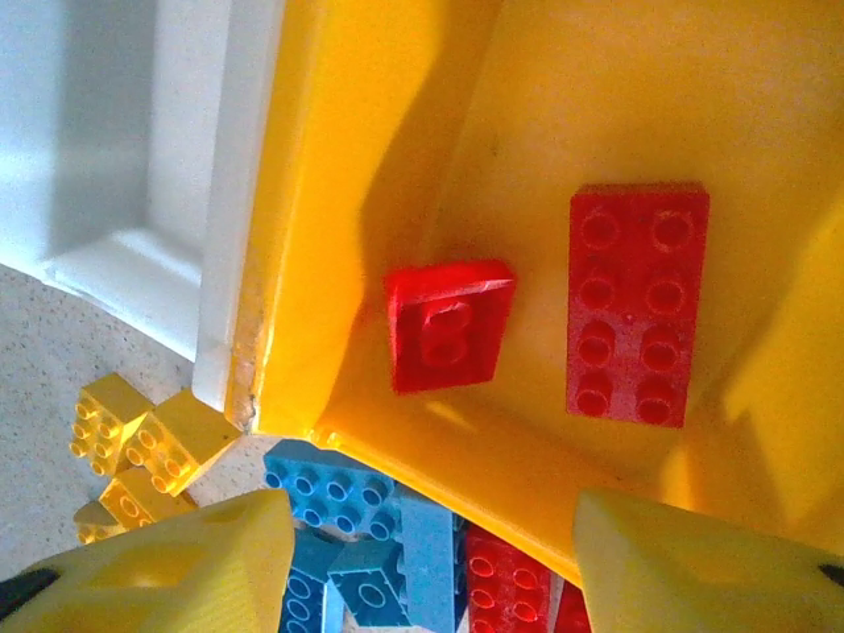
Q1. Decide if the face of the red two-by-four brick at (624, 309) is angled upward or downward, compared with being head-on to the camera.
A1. down

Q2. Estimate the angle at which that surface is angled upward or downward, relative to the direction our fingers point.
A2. 7° up

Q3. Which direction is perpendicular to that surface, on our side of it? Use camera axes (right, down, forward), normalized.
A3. (-0.41, 0.30, -0.86)

